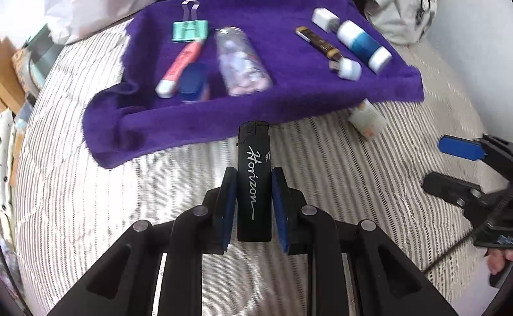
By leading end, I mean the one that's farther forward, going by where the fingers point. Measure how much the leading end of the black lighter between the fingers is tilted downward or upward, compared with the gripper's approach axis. upward by 48 degrees
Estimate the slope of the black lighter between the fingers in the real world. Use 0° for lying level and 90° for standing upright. 4 degrees
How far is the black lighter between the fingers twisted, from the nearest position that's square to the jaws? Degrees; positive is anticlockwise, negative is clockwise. 0
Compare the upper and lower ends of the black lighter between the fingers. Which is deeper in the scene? the upper end
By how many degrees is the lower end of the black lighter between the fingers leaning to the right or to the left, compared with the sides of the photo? 0 degrees
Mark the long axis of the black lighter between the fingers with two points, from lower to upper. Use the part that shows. (255, 241) and (255, 121)
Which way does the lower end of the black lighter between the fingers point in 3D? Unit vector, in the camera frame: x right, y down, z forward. [0.01, 0.96, -0.28]
